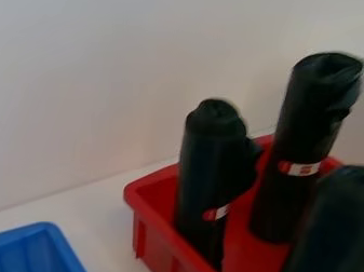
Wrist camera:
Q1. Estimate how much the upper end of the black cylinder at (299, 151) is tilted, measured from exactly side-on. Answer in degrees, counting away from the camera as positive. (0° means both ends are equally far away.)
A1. -36

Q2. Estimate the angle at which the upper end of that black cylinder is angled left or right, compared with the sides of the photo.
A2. 21 deg right.

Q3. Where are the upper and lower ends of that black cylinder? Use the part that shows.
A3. (336, 53) and (265, 240)

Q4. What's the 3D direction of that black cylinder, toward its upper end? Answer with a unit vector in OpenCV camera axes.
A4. (0.09, -0.82, -0.57)

